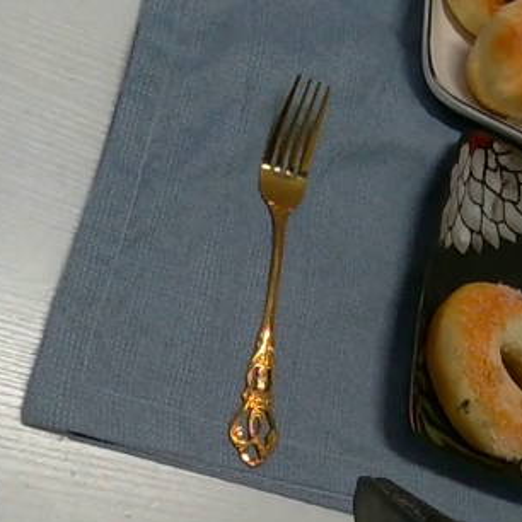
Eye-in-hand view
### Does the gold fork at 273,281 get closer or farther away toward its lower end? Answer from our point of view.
closer

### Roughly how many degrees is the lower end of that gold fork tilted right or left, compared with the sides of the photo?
7 degrees left

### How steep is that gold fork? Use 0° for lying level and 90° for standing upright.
1 degree

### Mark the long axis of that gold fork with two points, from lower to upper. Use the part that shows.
249,466 and 299,75

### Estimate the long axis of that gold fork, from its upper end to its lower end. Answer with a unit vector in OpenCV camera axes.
x=-0.11, y=0.92, z=-0.38

